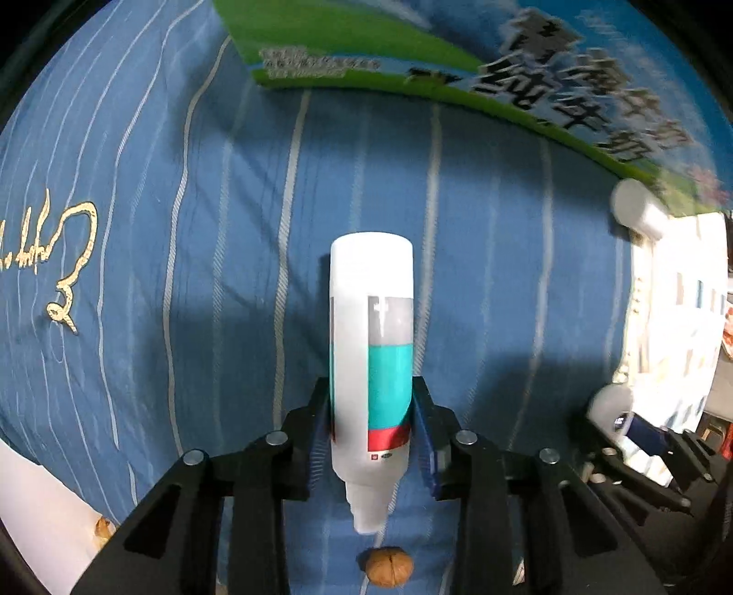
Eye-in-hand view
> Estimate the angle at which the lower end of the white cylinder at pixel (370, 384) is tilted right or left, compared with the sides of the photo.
Left by 1 deg.
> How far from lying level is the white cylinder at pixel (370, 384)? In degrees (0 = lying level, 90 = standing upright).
4 deg.
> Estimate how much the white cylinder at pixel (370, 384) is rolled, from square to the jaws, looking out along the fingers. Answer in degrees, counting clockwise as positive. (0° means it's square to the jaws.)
0
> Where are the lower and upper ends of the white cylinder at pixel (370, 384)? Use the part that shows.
(368, 533) and (372, 232)
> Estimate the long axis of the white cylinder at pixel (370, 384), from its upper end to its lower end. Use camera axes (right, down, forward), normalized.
[-0.01, 1.00, 0.00]
